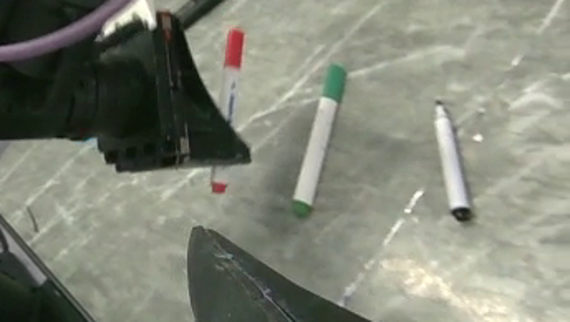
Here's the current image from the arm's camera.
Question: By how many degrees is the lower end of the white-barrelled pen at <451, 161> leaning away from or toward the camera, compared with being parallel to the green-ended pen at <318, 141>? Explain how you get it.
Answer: Ends: lower <463, 221>; upper <439, 101>
Axis, upper to lower (right, down, forward): x=0.01, y=0.80, z=-0.60
Other ends: lower <298, 216>; upper <339, 65>
Other axis, upper to lower: x=-0.24, y=0.87, z=-0.44
Result: 7 degrees toward

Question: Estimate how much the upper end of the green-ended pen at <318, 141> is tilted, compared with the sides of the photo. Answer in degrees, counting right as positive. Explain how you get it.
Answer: Ends: upper <339, 65>; lower <298, 216>
Result: 15

